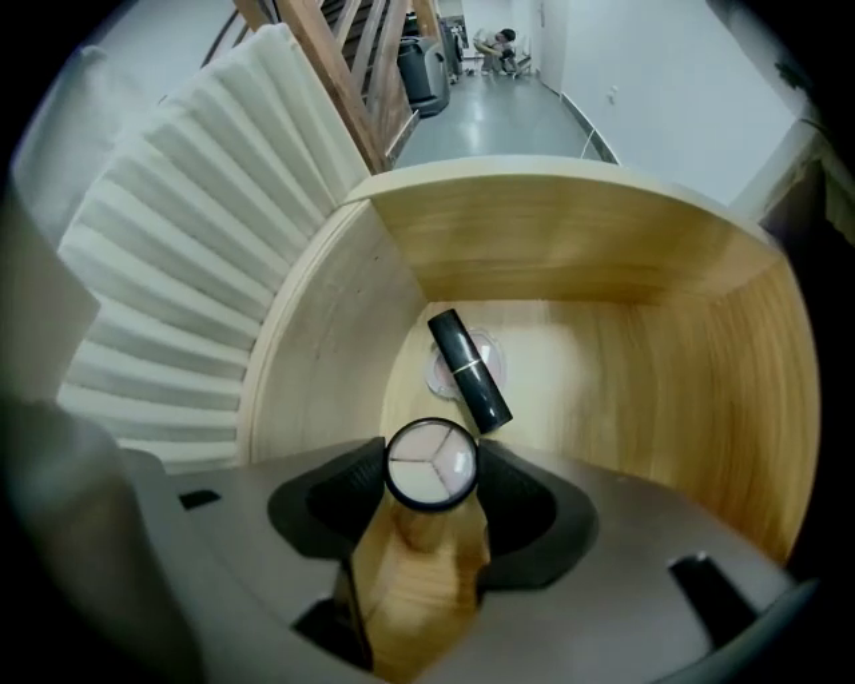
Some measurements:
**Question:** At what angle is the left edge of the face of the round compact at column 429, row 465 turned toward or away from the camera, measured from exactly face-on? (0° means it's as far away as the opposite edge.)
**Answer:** 6° away

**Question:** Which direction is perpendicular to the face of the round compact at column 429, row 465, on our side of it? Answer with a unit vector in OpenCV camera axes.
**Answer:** x=-0.11, y=-0.53, z=-0.84

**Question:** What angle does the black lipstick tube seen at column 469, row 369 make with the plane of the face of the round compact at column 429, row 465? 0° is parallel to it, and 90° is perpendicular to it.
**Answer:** 16°

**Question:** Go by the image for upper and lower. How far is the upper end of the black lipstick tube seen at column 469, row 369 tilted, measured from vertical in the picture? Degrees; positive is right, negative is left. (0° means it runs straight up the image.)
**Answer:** -28

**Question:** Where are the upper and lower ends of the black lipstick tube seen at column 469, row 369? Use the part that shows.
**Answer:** column 439, row 313 and column 499, row 428

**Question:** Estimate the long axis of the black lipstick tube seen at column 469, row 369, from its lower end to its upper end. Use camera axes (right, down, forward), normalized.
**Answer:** x=-0.43, y=-0.86, z=0.27

